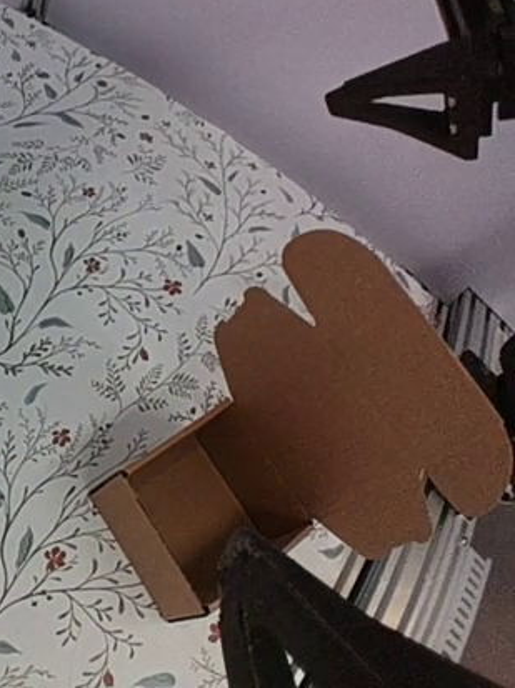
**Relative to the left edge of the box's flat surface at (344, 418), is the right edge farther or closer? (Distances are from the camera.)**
Closer.

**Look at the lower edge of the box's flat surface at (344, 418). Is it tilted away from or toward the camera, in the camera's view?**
Away from the camera.

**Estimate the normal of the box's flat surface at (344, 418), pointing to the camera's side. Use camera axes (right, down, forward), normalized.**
x=-0.63, y=0.38, z=-0.67

